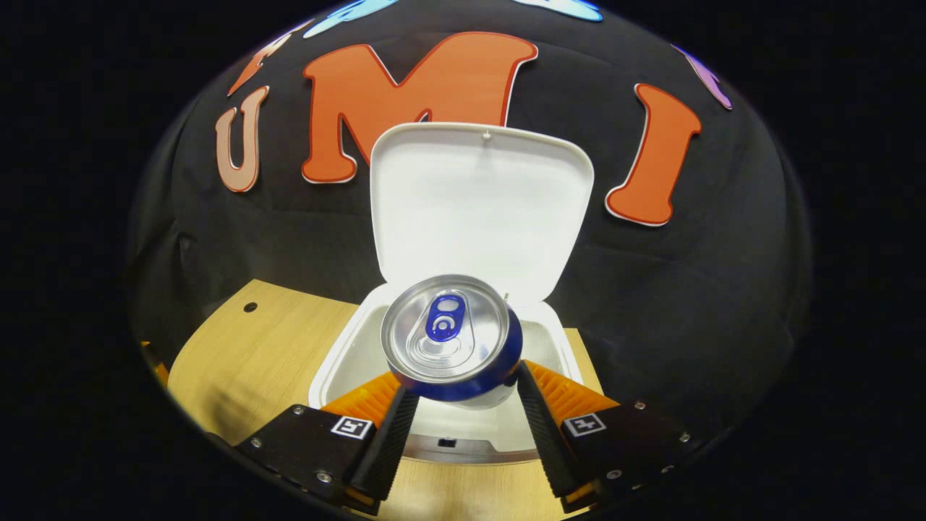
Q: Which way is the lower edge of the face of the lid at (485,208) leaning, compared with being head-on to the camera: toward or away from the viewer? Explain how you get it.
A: Normal (right, down, forward): [-0.10, 0.55, -0.83]
Result: Away
